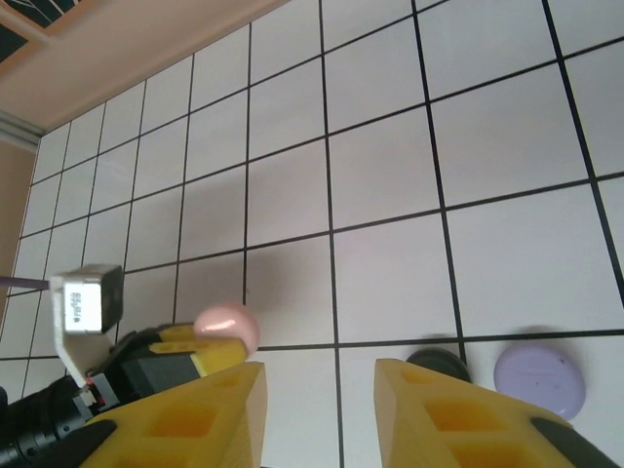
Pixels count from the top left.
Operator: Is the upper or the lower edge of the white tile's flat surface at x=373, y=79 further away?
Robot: Upper.
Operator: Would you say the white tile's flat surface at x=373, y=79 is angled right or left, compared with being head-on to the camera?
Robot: Left.
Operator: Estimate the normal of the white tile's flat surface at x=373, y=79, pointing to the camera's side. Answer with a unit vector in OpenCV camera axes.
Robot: (-0.50, -0.25, -0.83)
